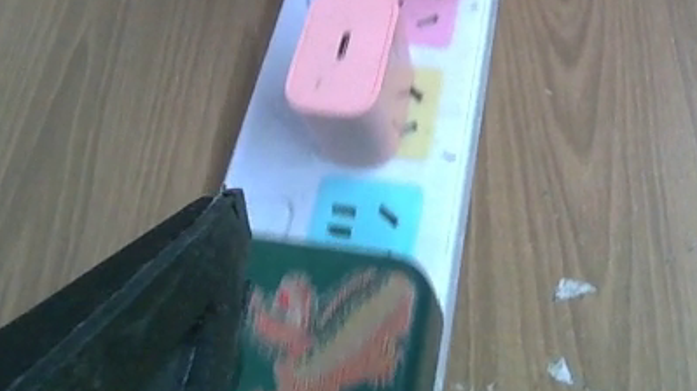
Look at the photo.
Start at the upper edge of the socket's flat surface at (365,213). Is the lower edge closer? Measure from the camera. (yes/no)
Yes.
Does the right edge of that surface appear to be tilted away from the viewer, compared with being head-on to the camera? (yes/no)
No.
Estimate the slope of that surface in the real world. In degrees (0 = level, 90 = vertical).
2°.
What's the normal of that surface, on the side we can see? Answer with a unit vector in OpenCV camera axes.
(-0.24, -0.25, -0.94)
